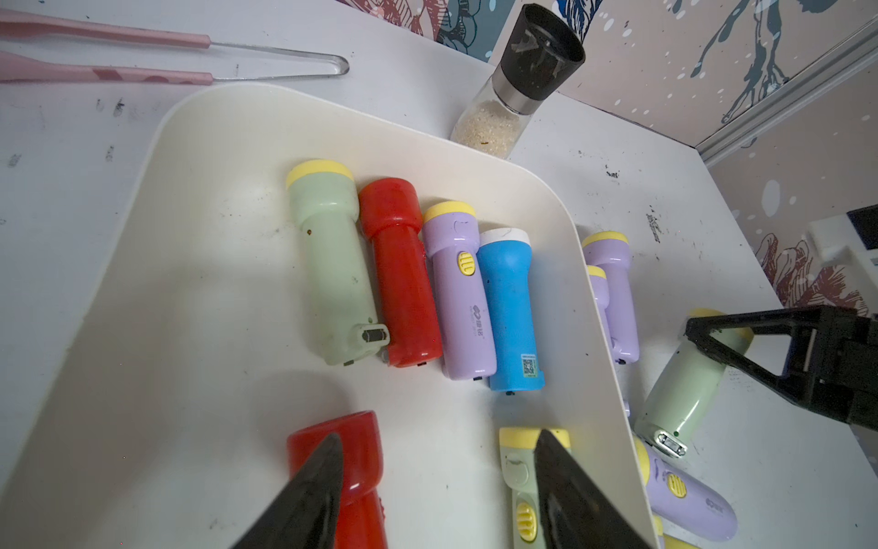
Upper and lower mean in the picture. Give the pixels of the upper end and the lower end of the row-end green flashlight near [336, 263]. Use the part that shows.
[319, 159] and [353, 362]
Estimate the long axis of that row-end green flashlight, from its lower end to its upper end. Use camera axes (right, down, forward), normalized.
(-0.26, -0.93, 0.25)
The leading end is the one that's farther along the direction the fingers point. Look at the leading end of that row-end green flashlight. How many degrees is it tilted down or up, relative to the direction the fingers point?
up by 47°
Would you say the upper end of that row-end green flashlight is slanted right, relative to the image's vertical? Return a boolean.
false
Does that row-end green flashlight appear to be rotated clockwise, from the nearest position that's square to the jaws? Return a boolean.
false
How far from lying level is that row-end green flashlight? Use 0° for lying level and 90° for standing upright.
4°
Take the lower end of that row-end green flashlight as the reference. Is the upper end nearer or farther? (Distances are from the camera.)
farther
